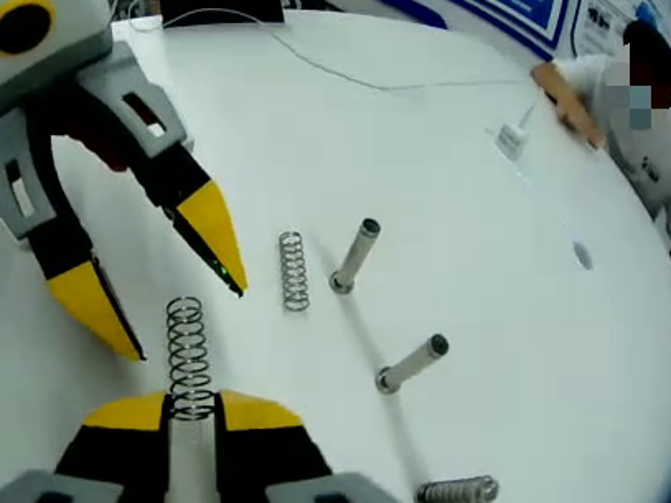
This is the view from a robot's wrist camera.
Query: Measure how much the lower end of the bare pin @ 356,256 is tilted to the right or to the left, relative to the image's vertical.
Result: Left by 28°.
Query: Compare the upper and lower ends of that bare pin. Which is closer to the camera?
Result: Upper.
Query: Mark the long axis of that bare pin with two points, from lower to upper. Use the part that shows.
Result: 336,292 and 374,220
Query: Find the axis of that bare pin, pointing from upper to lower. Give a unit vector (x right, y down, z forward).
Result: (-0.27, 0.58, 0.77)
